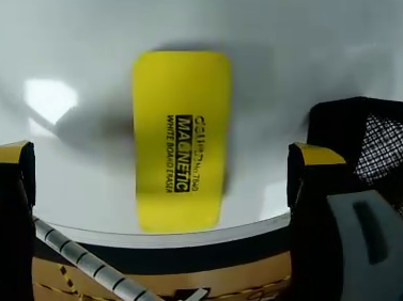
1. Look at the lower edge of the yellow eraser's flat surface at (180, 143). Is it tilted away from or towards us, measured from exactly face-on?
away
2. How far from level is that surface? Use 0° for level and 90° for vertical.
1°
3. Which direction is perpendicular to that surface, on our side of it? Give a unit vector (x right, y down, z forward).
x=0.19, y=0.37, z=-0.91
